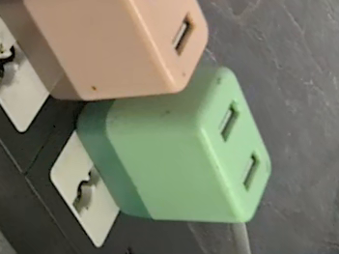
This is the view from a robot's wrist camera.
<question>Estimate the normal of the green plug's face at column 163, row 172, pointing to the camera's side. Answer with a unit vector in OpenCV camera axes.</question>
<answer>(-0.39, 0.68, -0.62)</answer>
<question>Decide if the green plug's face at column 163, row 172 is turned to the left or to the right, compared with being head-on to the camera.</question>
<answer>left</answer>
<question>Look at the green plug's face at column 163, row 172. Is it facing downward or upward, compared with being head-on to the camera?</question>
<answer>down</answer>
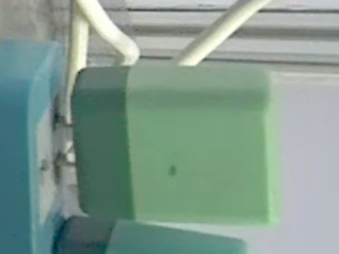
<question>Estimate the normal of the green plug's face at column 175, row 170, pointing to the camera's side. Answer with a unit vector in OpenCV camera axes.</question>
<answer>(-0.05, 0.39, -0.92)</answer>
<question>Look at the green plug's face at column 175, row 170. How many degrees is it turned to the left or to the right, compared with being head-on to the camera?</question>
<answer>3 degrees left</answer>
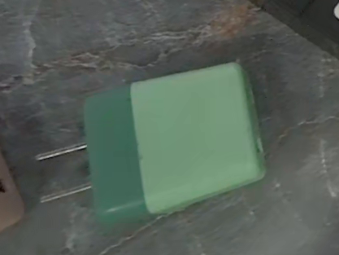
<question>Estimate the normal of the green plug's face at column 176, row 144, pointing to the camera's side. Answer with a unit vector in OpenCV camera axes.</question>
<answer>(-0.22, -0.11, -0.97)</answer>
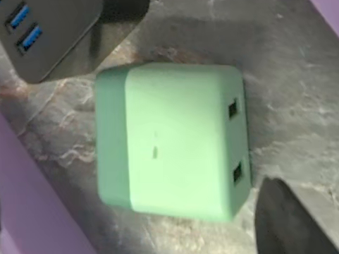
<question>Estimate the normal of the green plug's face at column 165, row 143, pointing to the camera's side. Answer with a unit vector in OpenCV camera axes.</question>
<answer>(-0.39, 0.21, -0.89)</answer>
